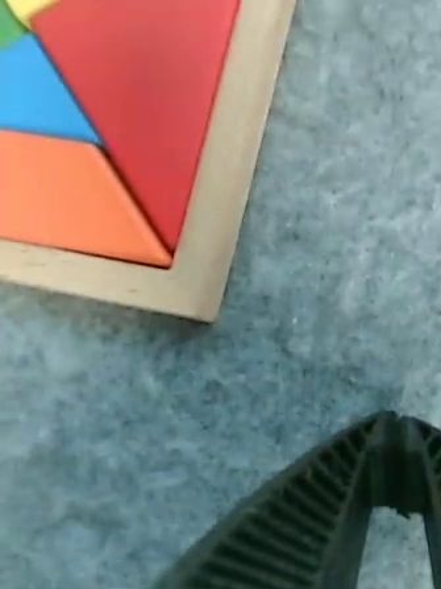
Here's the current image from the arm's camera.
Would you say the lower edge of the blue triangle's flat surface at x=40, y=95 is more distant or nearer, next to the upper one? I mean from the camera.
nearer

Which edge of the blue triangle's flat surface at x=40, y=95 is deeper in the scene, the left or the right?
the left edge

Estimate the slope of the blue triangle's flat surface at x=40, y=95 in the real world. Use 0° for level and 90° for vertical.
1 degree

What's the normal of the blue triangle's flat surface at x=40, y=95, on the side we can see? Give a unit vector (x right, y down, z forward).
(-0.37, -0.16, -0.92)

